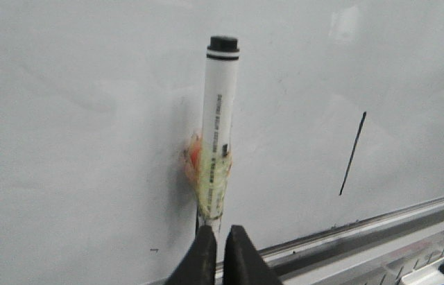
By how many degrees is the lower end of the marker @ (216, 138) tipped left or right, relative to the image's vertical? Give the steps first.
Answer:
Ends: lower (207, 237); upper (225, 36)
Result: 5° left
